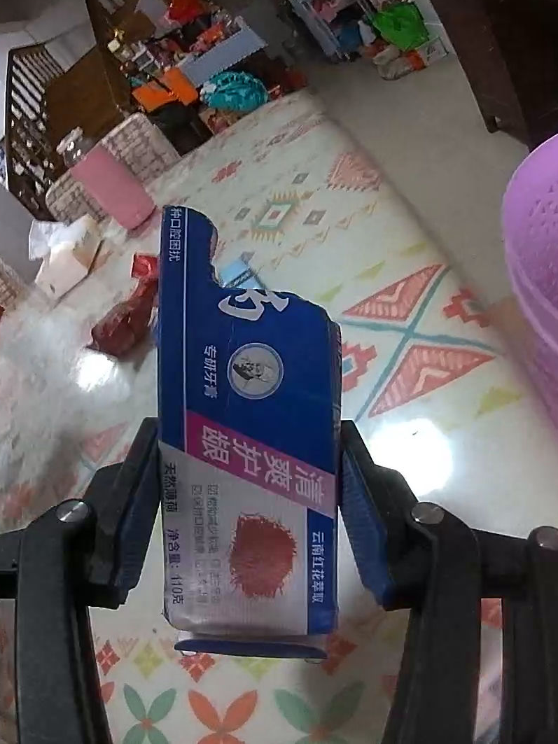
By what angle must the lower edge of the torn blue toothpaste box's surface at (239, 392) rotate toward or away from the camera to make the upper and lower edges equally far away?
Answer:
Turn it away from the camera by 10 degrees
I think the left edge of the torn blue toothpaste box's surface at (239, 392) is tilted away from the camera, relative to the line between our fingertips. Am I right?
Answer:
No
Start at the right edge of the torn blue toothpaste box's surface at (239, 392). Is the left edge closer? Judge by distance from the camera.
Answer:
Yes
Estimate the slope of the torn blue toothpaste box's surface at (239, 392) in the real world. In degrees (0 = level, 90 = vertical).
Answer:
52 degrees
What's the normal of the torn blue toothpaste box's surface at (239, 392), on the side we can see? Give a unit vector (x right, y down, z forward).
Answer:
[0.24, -0.21, -0.95]
